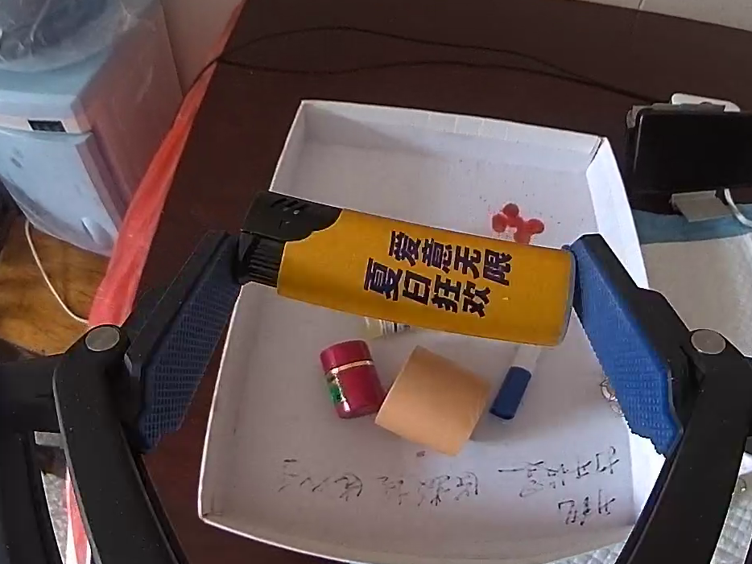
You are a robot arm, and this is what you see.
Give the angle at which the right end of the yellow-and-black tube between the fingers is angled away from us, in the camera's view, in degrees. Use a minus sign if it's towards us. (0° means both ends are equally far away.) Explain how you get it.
Ends: right [571, 306]; left [241, 234]
Axis, left to right (right, down, forward): [0.96, 0.23, -0.15]
Result: -6
